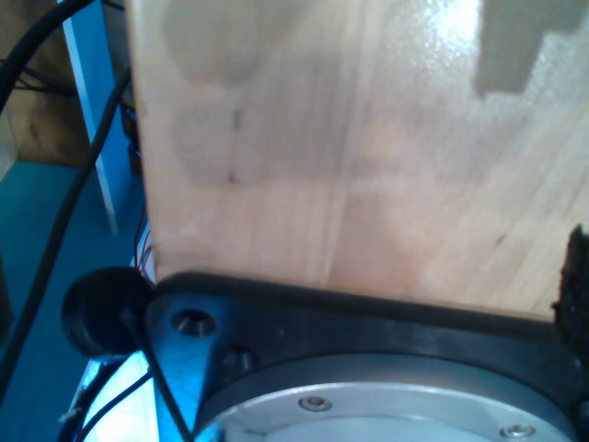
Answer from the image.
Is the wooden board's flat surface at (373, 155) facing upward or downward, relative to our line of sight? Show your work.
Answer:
Normal (right, down, forward): [-0.08, 0.68, -0.73]
Result: Downward
